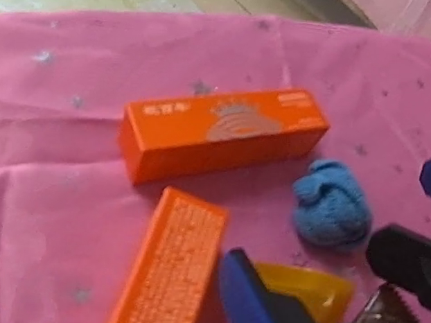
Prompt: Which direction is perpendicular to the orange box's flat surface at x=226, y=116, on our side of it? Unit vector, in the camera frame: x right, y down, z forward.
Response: (0.33, -0.53, -0.78)

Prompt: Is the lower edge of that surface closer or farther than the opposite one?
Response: closer

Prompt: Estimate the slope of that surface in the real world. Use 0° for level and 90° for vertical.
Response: 1°

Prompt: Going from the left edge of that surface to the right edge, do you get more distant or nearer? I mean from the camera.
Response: more distant

